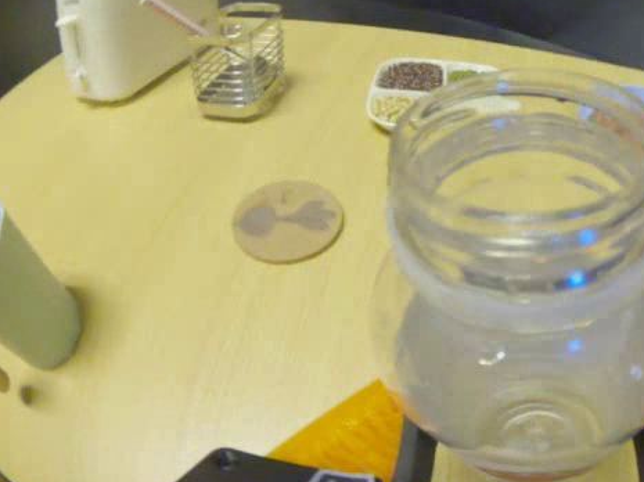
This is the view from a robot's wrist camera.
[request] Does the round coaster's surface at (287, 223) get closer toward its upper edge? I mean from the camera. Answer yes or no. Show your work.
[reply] Normal (right, down, forward): x=-0.14, y=-0.62, z=-0.77
Result: No.
